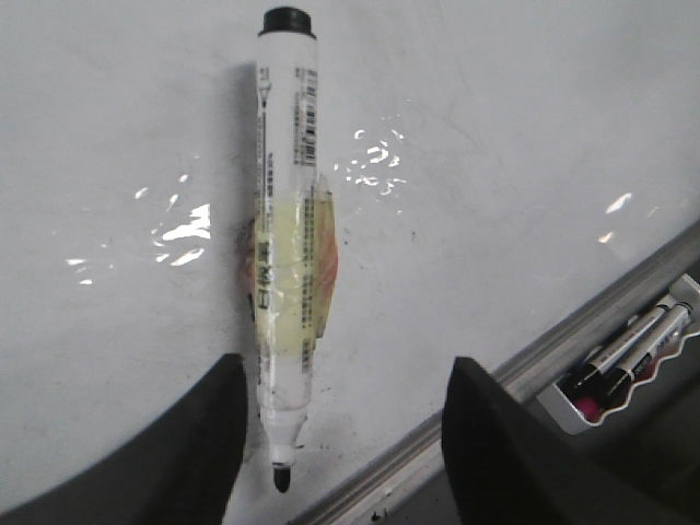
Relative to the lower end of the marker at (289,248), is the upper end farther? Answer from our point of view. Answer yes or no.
no
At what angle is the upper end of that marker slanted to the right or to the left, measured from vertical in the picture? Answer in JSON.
{"direction": "right", "degrees": 2}
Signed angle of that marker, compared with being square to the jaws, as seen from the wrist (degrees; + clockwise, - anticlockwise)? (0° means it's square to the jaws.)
1
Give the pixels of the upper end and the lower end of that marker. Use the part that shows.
(297,8) and (279,491)
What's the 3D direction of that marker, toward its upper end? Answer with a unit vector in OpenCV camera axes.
(0.05, -0.98, -0.18)
